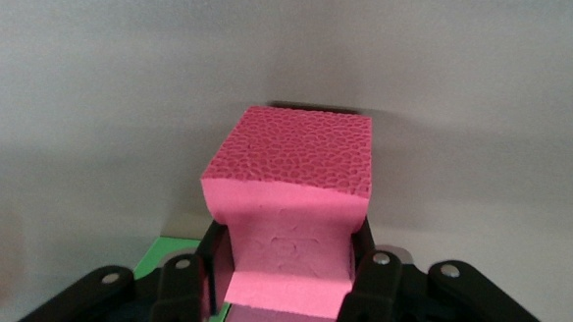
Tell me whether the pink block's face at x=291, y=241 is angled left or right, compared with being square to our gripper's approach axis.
left
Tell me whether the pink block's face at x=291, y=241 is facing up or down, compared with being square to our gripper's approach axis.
down
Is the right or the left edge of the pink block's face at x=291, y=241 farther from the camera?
the left edge
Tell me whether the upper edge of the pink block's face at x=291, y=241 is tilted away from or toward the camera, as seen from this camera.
toward the camera
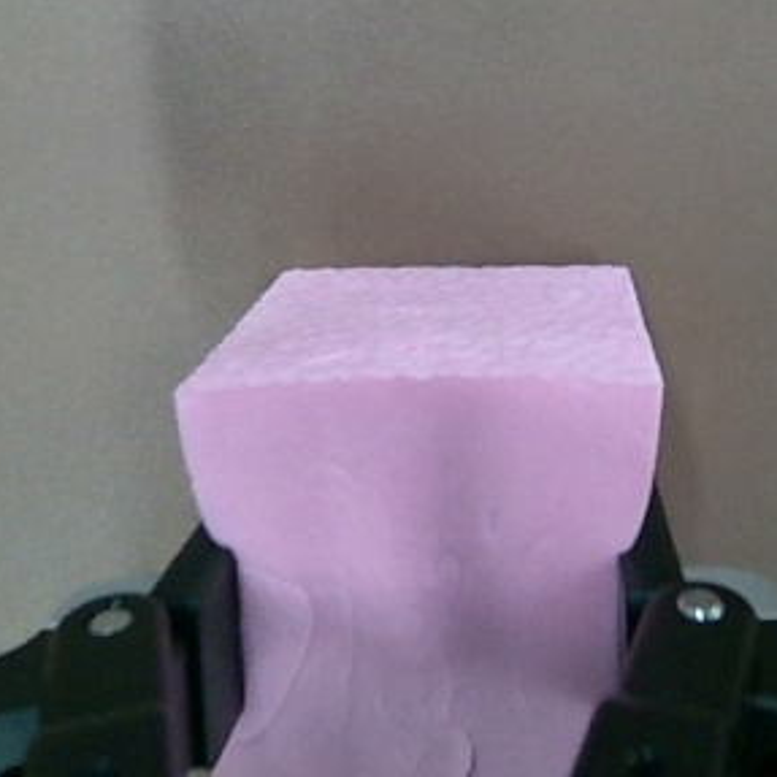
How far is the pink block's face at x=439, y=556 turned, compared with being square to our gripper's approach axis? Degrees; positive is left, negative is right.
2
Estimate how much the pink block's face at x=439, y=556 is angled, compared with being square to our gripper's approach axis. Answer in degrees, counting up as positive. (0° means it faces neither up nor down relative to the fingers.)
0
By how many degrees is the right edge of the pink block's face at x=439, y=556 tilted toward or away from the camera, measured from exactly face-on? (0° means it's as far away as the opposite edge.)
toward the camera by 5°
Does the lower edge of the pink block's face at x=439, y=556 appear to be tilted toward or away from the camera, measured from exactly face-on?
away from the camera
